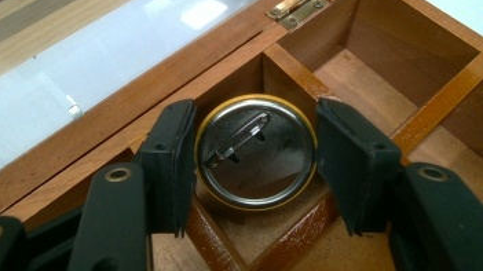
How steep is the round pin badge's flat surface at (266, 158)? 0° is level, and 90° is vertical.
33°

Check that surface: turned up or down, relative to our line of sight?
Down

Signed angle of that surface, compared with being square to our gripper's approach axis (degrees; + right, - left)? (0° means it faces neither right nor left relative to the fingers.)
-3

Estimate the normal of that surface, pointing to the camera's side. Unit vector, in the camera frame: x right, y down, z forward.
(0.00, 0.19, -0.98)

